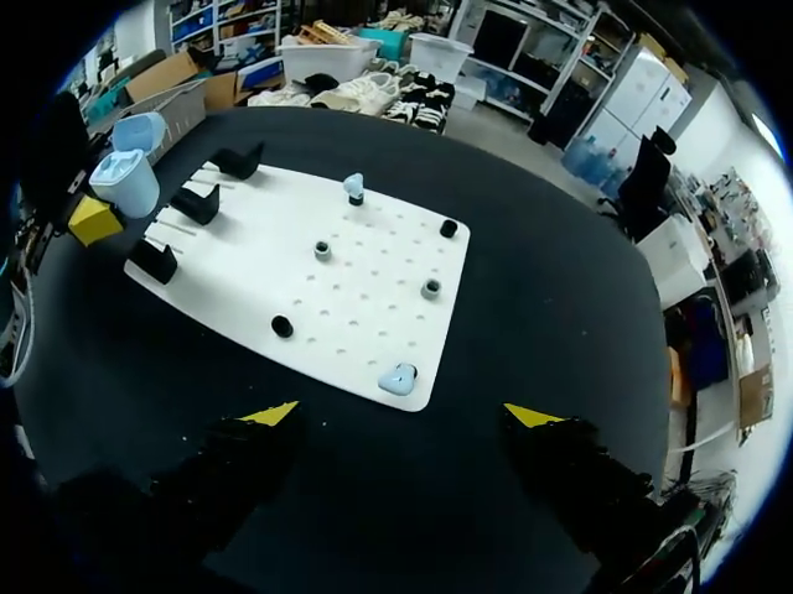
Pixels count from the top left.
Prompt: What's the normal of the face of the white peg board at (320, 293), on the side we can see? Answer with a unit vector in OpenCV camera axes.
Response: [0.16, -0.43, -0.89]

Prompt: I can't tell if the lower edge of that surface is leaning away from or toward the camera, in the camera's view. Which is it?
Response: toward the camera

